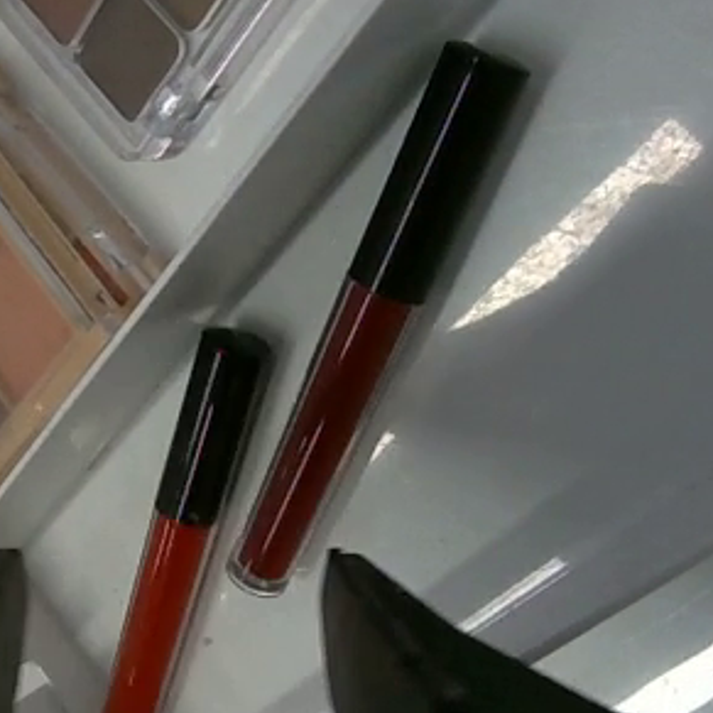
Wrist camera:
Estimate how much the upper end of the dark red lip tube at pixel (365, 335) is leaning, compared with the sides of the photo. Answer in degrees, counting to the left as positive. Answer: -24
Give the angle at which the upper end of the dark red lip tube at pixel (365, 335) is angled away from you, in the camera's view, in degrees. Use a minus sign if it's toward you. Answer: -21
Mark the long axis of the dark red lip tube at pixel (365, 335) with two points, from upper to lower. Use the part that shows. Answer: (490, 53) and (251, 592)
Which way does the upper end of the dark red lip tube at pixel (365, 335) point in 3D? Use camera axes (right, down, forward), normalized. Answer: x=0.37, y=-0.86, z=-0.36
